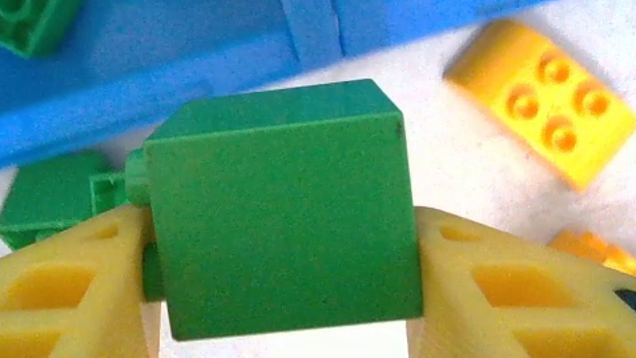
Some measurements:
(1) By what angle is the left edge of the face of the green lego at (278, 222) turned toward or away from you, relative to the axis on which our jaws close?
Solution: away by 1 degree
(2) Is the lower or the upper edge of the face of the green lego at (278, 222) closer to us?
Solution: upper
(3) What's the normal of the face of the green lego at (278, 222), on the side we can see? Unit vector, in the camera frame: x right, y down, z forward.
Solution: (0.06, 0.32, -0.94)
